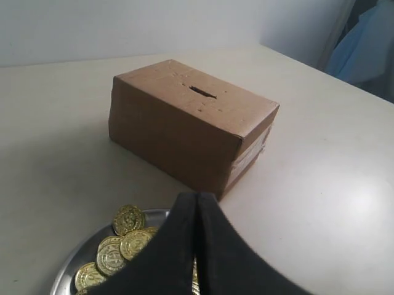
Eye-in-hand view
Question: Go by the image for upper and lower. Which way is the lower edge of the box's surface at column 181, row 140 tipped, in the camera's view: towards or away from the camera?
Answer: away

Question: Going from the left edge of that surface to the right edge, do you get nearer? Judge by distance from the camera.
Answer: yes

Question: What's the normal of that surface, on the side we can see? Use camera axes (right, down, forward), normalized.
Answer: x=-0.53, y=0.41, z=-0.74

